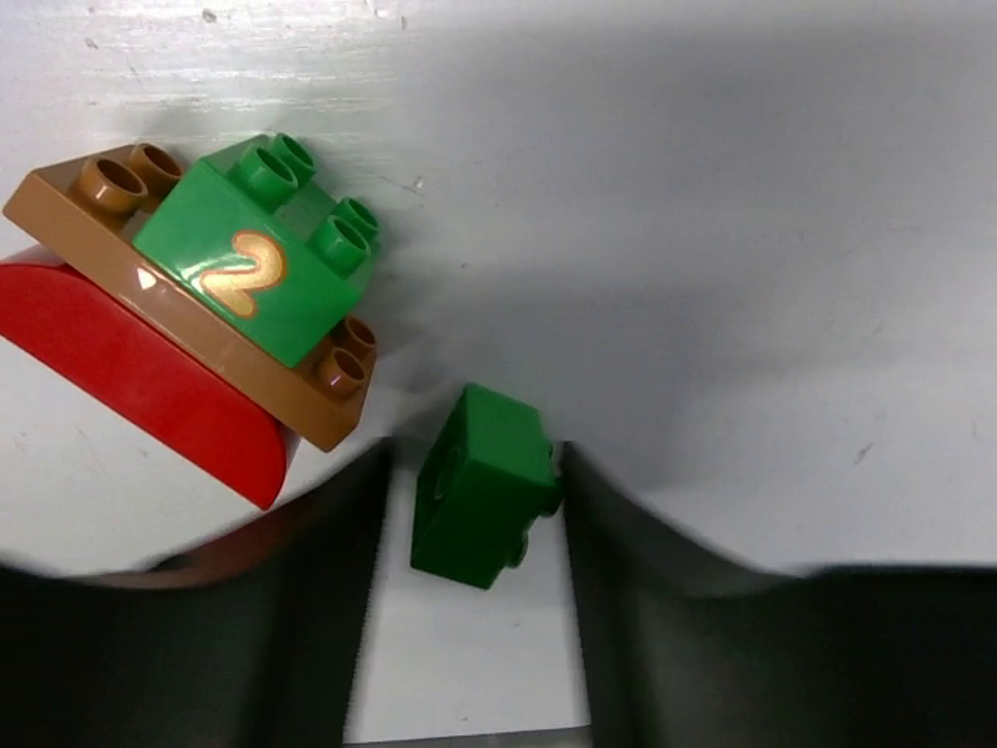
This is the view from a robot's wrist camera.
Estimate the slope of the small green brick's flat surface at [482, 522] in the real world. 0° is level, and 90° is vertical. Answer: 1°
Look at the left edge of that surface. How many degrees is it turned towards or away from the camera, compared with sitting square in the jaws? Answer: towards the camera by 3°
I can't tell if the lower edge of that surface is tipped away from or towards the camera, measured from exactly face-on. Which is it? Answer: away from the camera
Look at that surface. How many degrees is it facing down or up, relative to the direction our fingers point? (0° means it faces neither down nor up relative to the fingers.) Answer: up by 24°
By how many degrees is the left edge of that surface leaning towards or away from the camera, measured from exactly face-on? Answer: towards the camera by 1°
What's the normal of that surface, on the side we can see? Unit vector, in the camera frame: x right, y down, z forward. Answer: (0.04, 0.44, -0.90)
